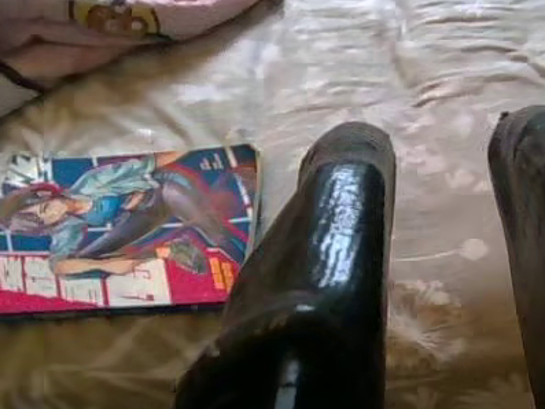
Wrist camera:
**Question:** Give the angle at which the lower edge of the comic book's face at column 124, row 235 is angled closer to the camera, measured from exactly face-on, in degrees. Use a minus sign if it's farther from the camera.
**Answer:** 36

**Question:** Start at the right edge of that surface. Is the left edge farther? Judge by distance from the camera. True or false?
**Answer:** true

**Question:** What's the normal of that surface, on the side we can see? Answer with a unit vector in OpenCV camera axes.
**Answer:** [-0.21, -0.59, -0.78]

